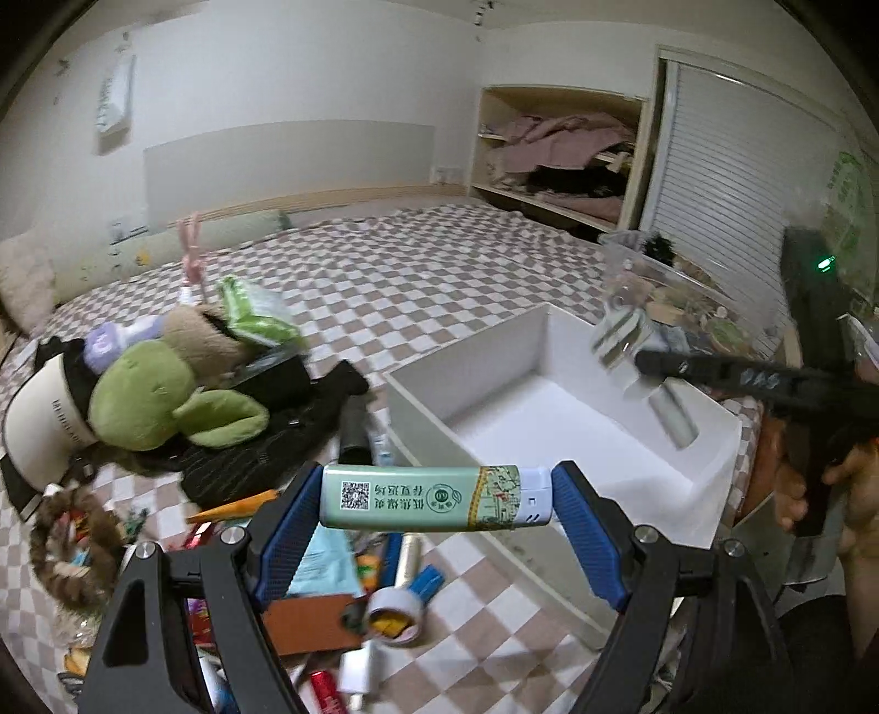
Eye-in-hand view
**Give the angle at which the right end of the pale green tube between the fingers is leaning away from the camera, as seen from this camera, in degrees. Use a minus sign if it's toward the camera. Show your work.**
Ends: right (553, 495); left (319, 497)
Axis, left to right (right, down, forward): x=1.00, y=0.01, z=0.05
Result: 3

